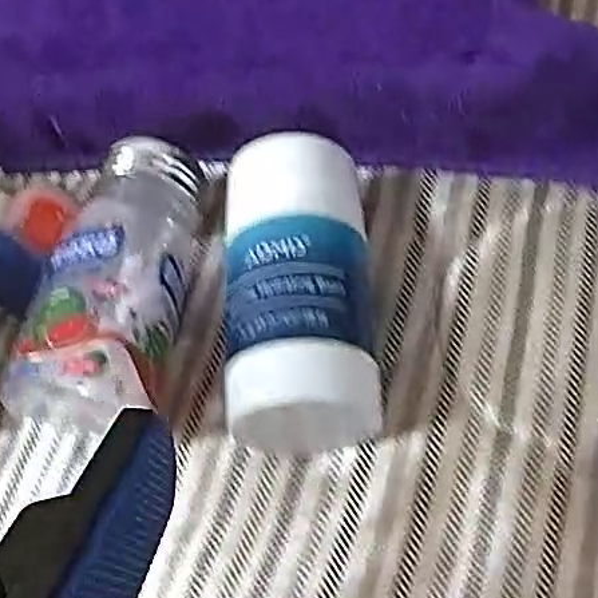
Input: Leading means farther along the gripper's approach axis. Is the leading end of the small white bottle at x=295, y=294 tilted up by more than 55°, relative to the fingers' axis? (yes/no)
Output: no
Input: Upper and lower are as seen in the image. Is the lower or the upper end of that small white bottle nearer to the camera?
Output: the lower end
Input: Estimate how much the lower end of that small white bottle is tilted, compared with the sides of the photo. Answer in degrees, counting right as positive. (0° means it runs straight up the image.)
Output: 3
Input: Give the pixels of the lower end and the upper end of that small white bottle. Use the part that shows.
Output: x=305, y=454 and x=287, y=134
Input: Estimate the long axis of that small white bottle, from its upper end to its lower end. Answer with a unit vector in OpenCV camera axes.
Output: (0.05, 0.88, -0.48)
